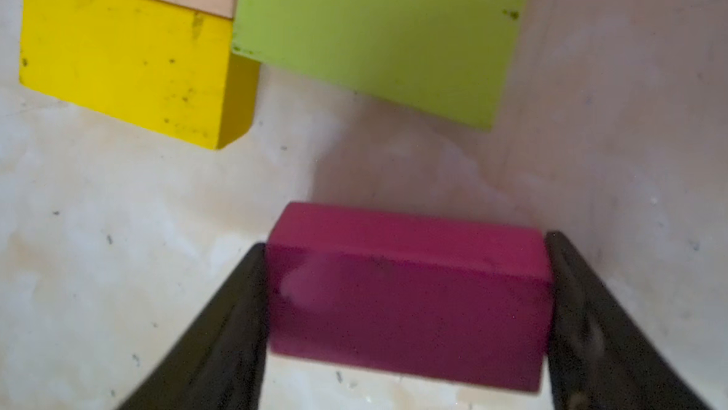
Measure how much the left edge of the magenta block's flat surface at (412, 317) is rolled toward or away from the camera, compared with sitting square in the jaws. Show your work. Normal (right, down, forward): (-0.16, 0.49, -0.85)
Line between the fingertips: (1.00, 0.02, -0.07)
Result: 6 deg away
